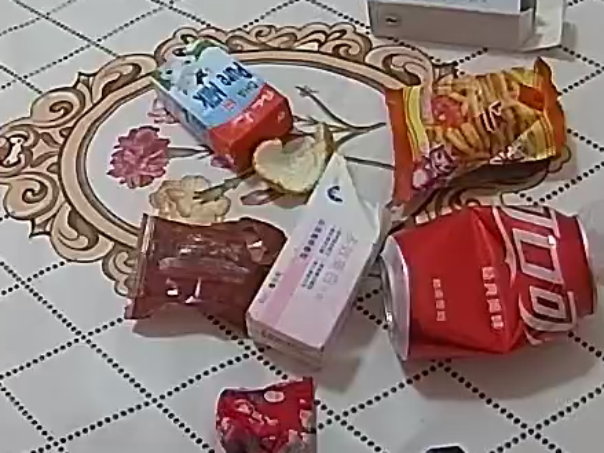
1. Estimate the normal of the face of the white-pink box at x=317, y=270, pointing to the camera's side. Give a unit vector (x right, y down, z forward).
x=-0.02, y=-0.45, z=-0.89
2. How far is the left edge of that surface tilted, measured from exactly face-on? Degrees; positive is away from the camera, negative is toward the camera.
0
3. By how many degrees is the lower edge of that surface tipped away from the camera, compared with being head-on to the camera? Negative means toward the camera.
-24
